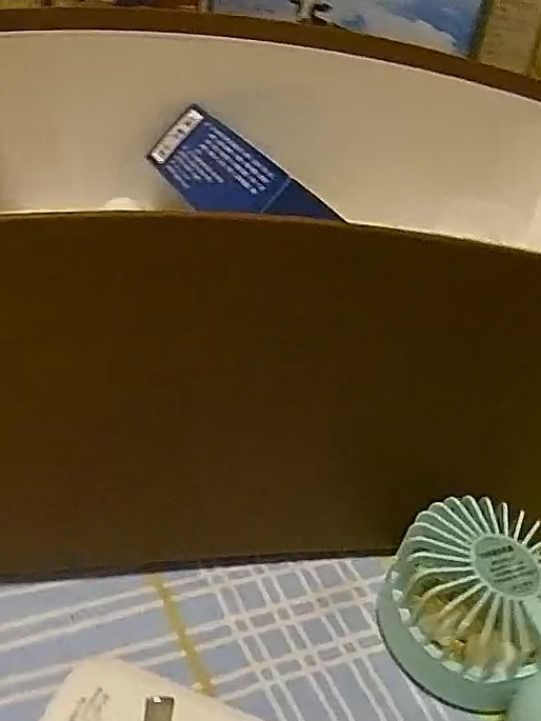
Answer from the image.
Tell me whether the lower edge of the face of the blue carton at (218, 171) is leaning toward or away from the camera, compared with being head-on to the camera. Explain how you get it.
Normal (right, down, forward): [-0.63, -0.45, -0.63]
Result: Toward

